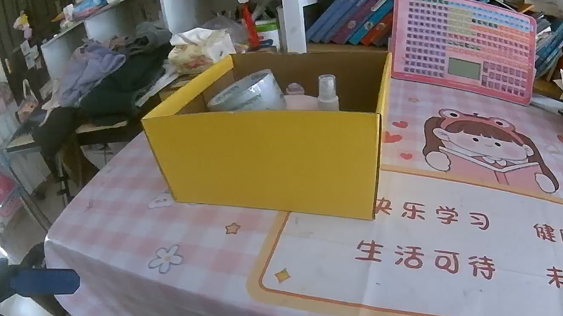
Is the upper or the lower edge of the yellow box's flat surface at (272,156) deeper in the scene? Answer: lower
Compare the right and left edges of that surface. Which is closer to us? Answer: right
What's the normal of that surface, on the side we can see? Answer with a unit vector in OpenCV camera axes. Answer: [-0.30, 0.57, -0.77]
